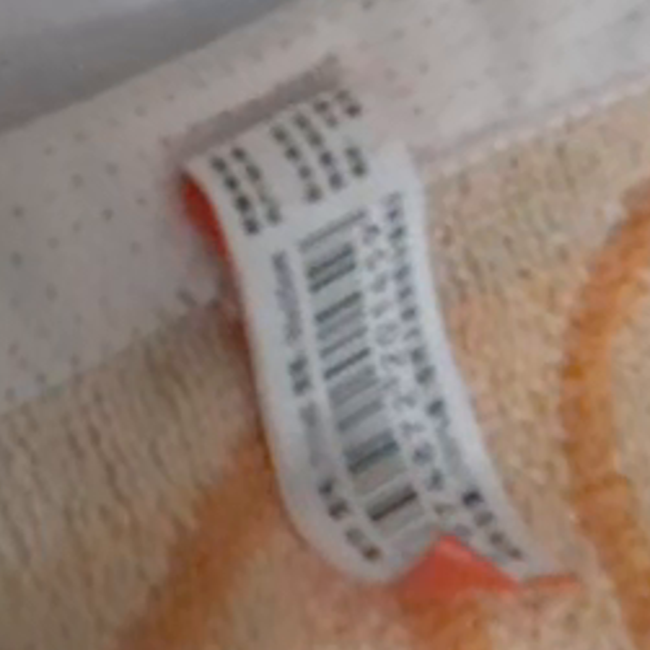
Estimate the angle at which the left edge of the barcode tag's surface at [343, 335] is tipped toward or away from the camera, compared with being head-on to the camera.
27° toward
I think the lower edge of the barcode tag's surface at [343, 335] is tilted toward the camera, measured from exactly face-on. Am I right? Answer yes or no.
no
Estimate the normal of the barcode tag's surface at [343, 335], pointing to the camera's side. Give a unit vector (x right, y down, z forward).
x=0.44, y=0.18, z=-0.88
